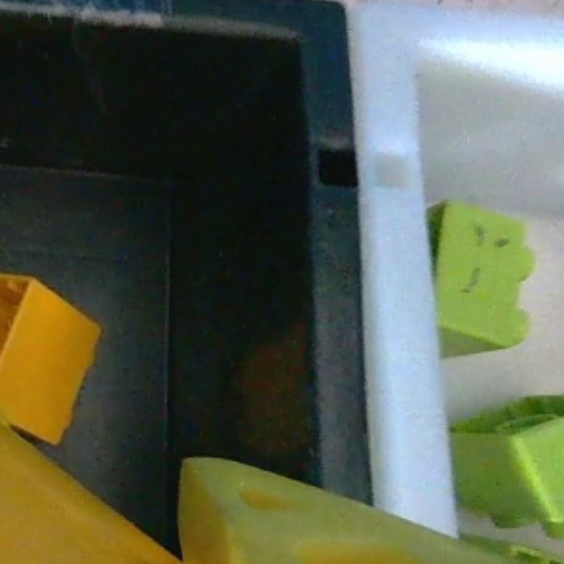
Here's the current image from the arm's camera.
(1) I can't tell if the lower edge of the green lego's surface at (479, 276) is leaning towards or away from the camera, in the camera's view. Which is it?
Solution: towards
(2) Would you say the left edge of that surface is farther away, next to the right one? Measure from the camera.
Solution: no
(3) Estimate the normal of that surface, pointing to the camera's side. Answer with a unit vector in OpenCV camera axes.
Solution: x=0.42, y=-0.20, z=-0.88
